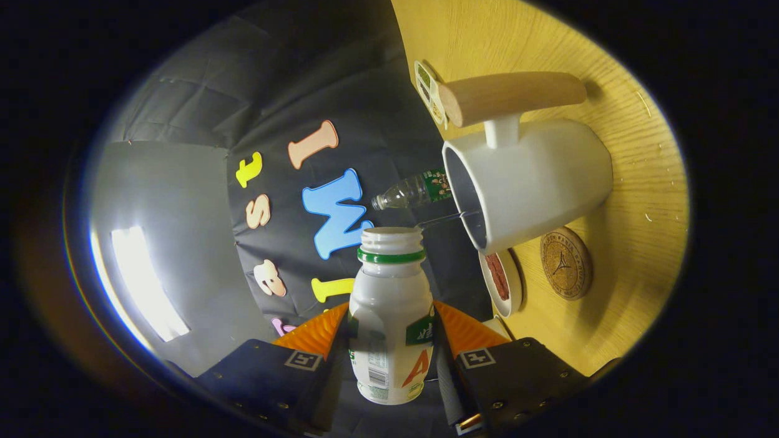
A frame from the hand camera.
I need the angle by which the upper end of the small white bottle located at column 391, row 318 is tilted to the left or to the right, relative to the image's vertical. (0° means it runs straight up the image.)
1 degree right
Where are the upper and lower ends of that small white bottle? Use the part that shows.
column 392, row 227 and column 389, row 404
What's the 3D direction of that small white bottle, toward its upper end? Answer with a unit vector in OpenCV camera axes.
x=0.02, y=-1.00, z=0.08
